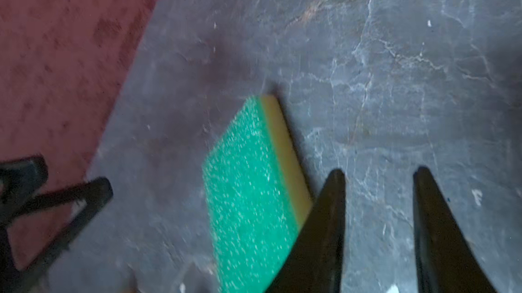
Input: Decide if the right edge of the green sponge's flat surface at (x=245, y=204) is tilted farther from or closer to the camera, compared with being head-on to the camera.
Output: closer
